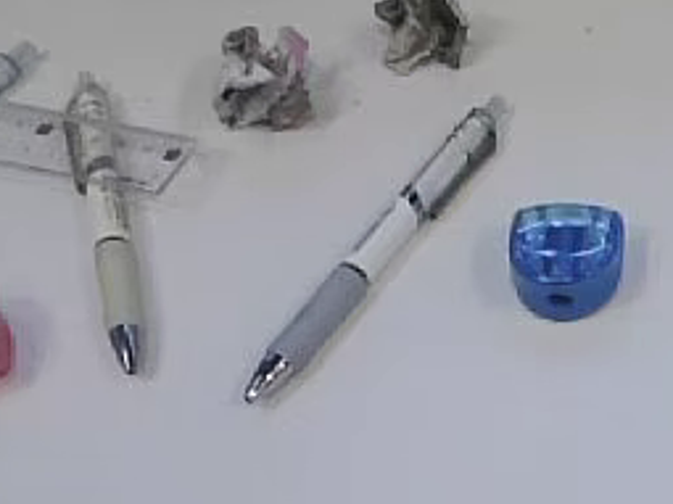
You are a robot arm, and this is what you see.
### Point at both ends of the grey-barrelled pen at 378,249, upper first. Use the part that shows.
501,102 and 249,402

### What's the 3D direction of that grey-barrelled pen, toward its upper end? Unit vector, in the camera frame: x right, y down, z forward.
x=0.56, y=-0.68, z=0.47

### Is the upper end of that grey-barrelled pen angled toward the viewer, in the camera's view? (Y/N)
N

